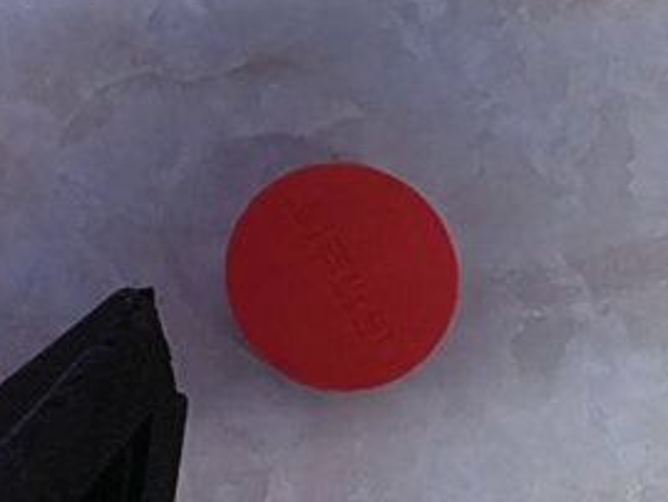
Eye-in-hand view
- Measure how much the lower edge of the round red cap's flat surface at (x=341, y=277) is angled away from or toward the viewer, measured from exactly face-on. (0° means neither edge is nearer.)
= 6 degrees toward the viewer
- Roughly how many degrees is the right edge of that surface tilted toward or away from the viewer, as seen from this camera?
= 2 degrees away from the viewer
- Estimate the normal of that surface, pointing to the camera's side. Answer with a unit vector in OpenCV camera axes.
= [0.03, -0.13, -0.99]
